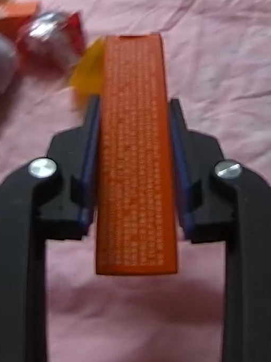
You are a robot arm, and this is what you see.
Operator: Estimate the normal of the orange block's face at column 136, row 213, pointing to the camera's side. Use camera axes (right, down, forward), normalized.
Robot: x=-0.01, y=-0.36, z=-0.93
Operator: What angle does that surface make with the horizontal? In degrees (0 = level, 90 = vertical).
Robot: 7°
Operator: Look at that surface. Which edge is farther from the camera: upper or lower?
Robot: Upper
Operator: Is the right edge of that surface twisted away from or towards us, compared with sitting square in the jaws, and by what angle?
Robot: 1° towards
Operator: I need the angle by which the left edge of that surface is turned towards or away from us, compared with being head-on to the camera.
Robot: 0°
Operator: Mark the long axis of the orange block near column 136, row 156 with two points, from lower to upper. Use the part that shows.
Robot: column 136, row 276 and column 135, row 34
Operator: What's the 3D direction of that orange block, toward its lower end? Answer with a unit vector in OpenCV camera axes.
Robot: x=0.00, y=0.96, z=-0.30
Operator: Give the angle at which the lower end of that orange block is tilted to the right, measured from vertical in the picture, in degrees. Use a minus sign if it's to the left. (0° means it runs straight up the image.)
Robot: 0
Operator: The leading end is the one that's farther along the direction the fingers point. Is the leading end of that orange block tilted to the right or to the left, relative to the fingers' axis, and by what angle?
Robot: 0°
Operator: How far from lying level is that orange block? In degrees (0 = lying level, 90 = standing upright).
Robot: 11°
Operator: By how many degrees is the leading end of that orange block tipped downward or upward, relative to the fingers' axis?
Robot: 32° up
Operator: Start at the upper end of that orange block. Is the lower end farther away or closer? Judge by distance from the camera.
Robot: Closer
